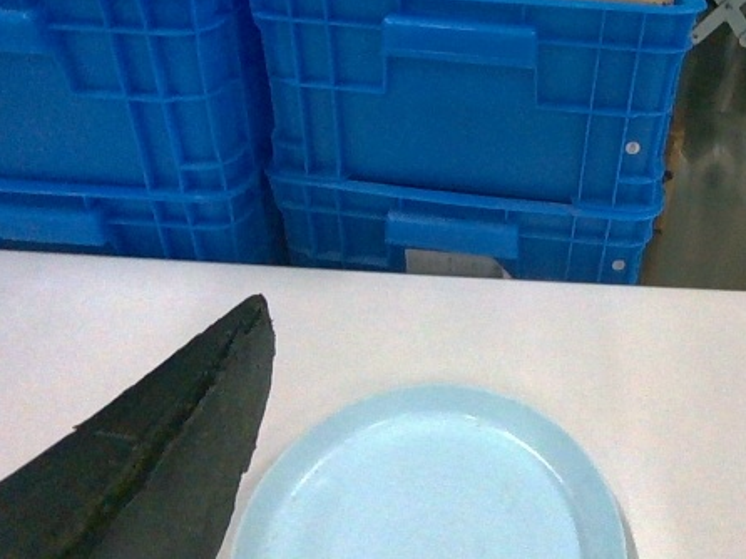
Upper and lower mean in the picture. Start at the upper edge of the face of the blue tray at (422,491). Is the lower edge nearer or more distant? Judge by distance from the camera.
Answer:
nearer
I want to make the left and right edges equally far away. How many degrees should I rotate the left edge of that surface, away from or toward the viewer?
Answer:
turn it 1 deg toward the viewer
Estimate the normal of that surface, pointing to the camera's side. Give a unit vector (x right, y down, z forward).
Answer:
[-0.05, -0.77, -0.64]
